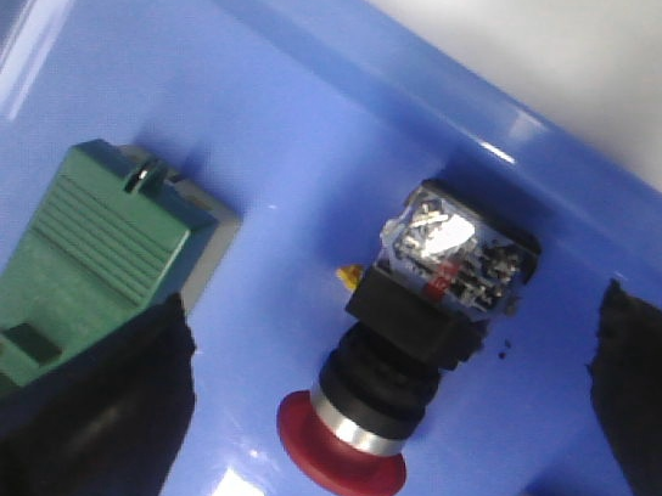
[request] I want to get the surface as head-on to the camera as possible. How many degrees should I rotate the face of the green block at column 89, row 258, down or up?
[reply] Turn it up by 10°.
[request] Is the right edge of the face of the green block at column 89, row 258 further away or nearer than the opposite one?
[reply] Nearer.
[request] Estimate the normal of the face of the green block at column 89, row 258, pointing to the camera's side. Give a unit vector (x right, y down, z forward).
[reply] [-0.29, 0.14, -0.95]
